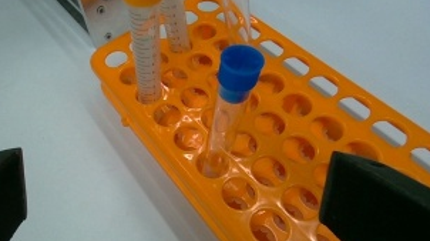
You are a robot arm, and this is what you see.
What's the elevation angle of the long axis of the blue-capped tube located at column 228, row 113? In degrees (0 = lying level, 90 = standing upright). 85°
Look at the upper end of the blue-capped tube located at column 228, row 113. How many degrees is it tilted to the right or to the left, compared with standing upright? 5° to the right
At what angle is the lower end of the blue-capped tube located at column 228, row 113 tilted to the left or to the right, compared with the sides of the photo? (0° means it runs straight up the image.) 16° to the left
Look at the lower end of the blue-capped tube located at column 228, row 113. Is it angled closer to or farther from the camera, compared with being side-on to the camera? Farther from the camera
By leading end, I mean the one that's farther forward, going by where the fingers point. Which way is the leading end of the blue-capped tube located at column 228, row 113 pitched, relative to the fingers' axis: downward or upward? Downward
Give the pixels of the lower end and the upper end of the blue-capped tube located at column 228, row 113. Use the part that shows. column 209, row 177 and column 248, row 46
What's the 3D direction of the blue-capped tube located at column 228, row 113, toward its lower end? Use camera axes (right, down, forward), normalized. [-0.13, 0.56, 0.82]
